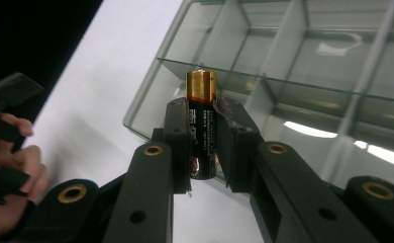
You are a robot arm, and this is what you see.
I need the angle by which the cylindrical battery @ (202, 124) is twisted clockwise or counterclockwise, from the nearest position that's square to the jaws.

4 degrees CCW

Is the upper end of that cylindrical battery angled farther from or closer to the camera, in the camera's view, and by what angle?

9 degrees closer

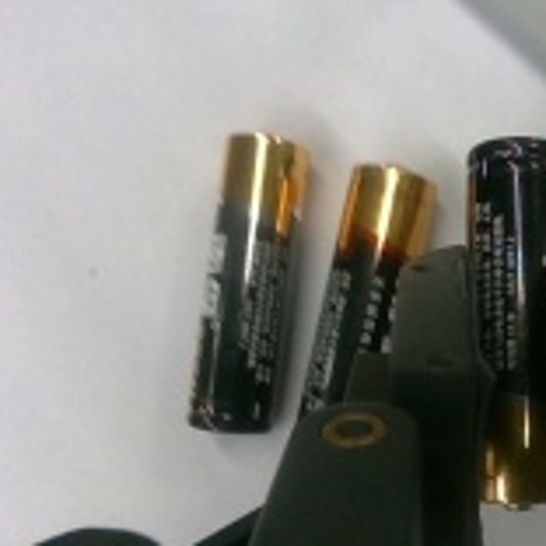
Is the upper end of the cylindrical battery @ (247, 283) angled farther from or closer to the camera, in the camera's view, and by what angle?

4 degrees farther

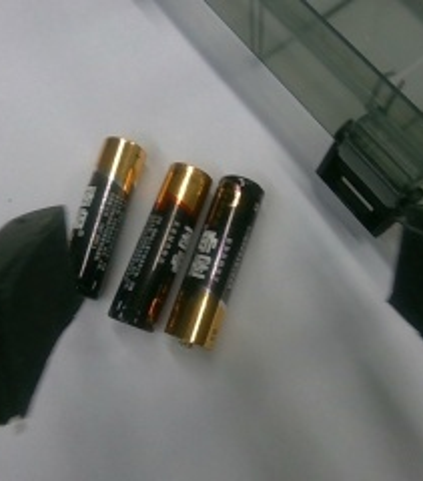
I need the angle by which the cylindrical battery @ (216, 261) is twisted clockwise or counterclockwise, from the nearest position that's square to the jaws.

21 degrees CW

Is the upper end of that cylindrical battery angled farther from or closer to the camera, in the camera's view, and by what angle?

7 degrees farther

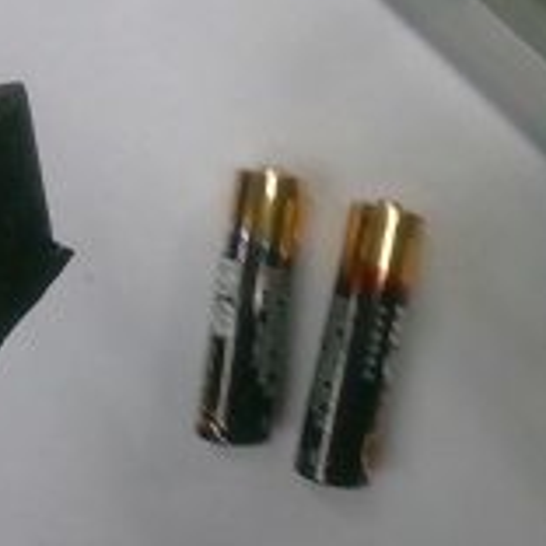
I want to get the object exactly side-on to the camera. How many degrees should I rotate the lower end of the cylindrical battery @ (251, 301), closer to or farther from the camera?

turn it 5 degrees closer to the camera

